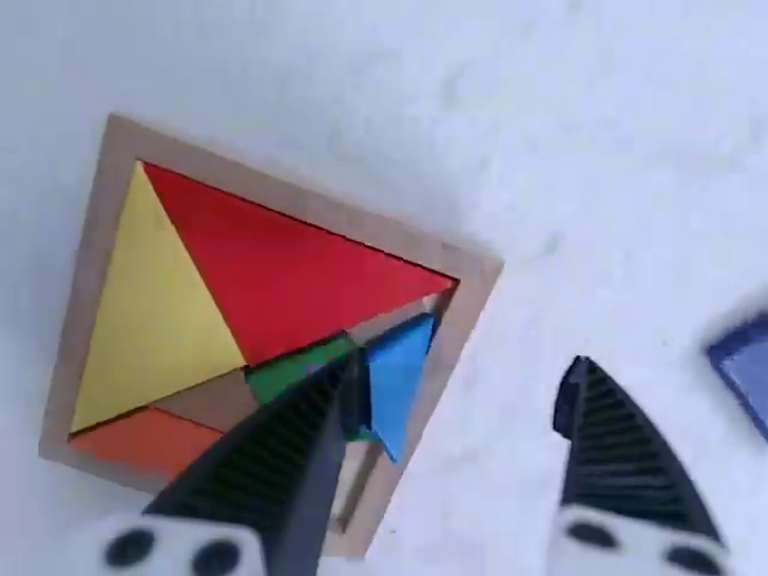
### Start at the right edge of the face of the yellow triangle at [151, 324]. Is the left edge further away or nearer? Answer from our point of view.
Further away

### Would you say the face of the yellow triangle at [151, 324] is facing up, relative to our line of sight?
No

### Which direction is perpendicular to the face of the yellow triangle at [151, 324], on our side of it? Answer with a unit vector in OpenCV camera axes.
[-0.10, 0.31, -0.95]

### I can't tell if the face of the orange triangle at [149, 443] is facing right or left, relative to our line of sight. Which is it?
Left

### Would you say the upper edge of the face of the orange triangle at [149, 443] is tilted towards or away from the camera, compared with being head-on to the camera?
Towards the camera

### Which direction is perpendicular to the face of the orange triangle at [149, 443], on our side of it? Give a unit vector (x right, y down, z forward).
[-0.08, 0.30, -0.95]

